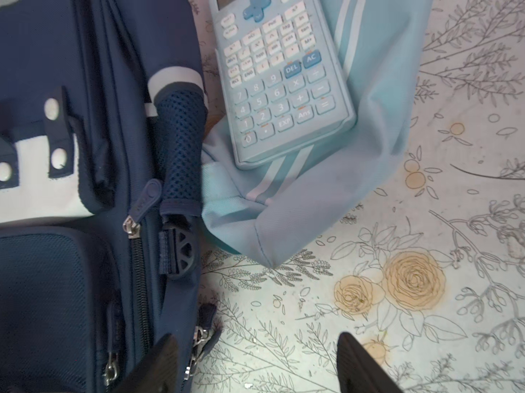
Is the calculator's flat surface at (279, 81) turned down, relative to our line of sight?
No.

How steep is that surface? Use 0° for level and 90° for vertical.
10 deg.

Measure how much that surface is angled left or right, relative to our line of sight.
21 deg left.

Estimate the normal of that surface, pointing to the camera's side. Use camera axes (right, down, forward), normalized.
(-0.35, -0.18, -0.92)

